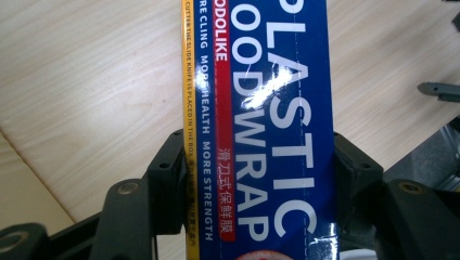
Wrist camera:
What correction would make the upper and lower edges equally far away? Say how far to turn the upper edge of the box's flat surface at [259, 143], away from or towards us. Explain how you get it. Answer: Normal (right, down, forward): x=0.05, y=-0.07, z=-1.00
Result: Turn it towards us by 1°
